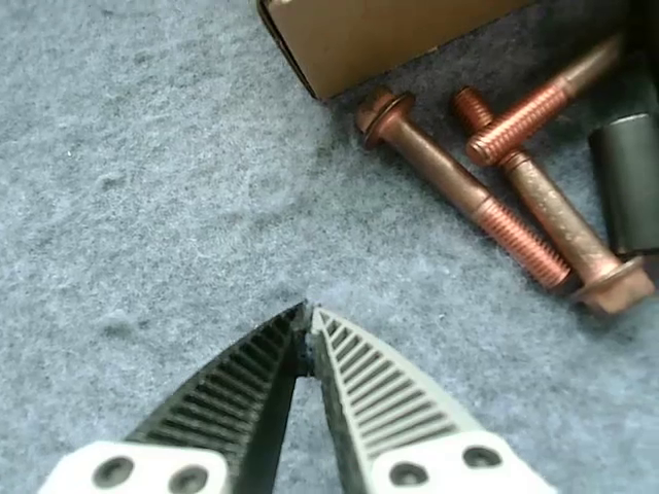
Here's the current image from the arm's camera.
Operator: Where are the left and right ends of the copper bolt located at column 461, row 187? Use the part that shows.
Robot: column 366, row 98 and column 562, row 282
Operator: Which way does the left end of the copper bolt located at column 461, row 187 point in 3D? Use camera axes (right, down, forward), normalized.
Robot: [-0.68, -0.71, 0.19]
